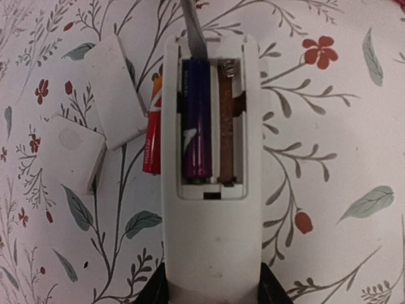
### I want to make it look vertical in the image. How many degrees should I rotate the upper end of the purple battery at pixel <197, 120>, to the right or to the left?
0°

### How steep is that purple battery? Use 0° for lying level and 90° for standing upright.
1°

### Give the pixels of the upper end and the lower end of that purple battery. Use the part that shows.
<197, 59> and <198, 182>

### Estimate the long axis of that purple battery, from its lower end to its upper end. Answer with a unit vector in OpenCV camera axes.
x=-0.01, y=-1.00, z=0.04

